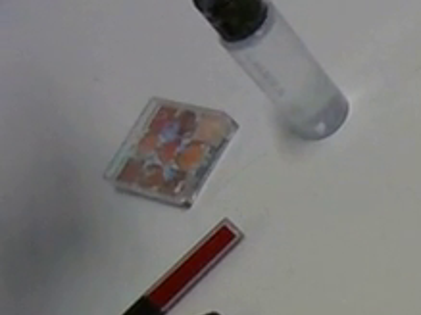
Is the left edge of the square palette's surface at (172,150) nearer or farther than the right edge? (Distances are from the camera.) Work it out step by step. Normal (right, down, forward): (-0.60, -0.60, -0.53)
Result: Farther
